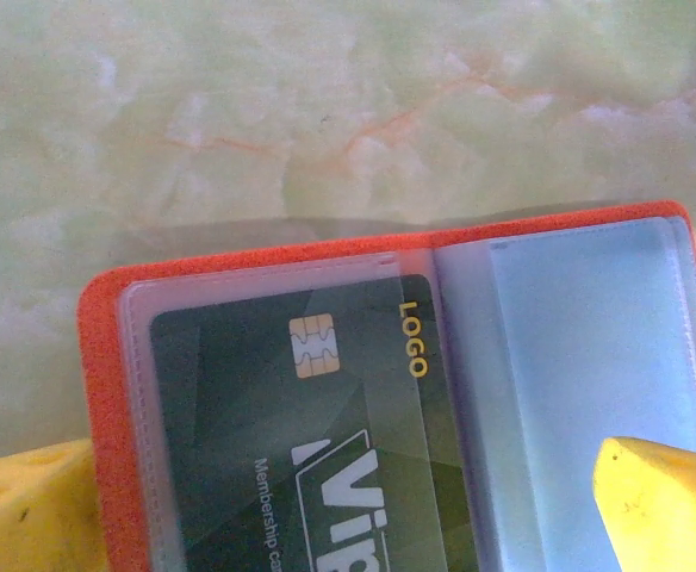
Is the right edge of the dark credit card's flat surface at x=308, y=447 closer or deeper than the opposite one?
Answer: Deeper.
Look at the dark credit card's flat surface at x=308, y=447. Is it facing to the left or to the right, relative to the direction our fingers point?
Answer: To the right.
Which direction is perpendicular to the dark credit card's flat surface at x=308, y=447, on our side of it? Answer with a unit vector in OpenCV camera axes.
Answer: [0.33, -0.09, -0.94]
